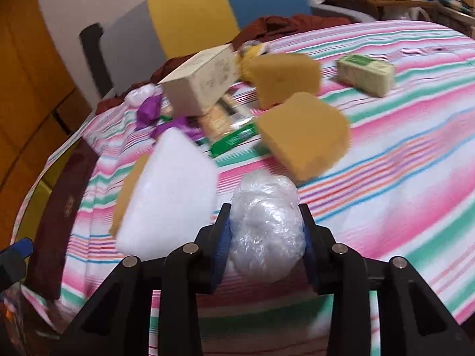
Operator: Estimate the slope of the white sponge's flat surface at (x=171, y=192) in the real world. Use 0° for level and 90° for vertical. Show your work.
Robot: Normal (right, down, forward): (0.77, -0.32, -0.56)
Up: (-0.35, -0.59, -0.72)
Result: 71°.
